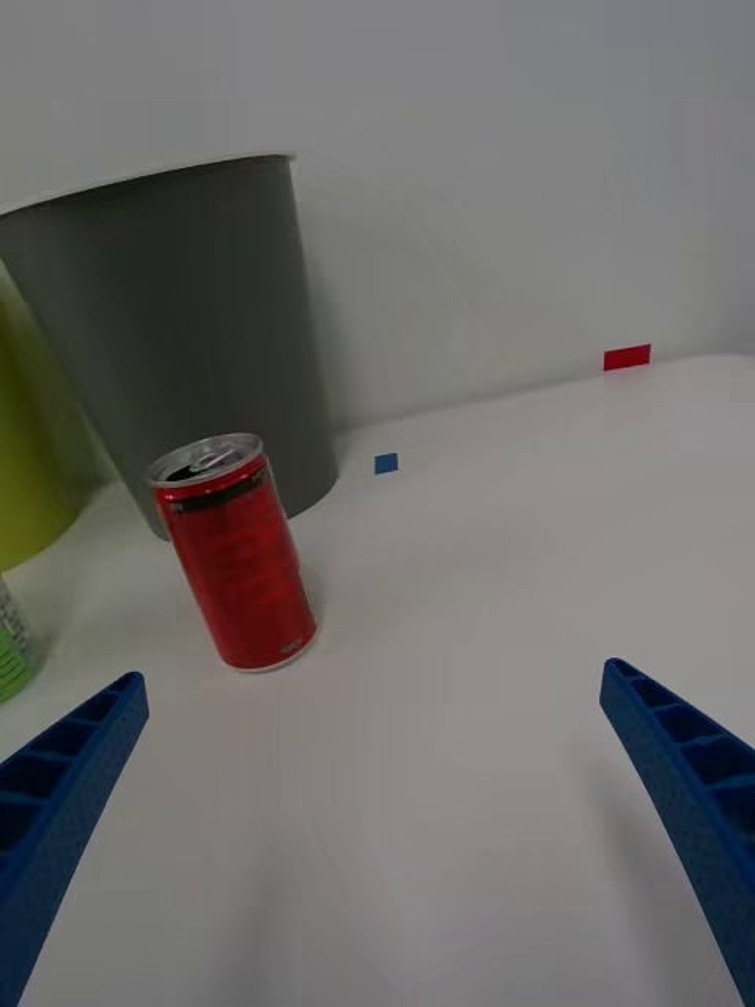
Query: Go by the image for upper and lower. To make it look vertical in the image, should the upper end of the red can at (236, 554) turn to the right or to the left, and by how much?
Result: Turn it right by 20 degrees.
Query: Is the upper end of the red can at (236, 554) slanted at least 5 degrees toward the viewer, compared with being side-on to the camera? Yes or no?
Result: Yes.
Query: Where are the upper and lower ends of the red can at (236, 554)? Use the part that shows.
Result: (196, 442) and (276, 667)
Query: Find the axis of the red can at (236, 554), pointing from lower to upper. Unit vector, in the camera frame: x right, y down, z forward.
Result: (-0.21, -0.89, -0.40)
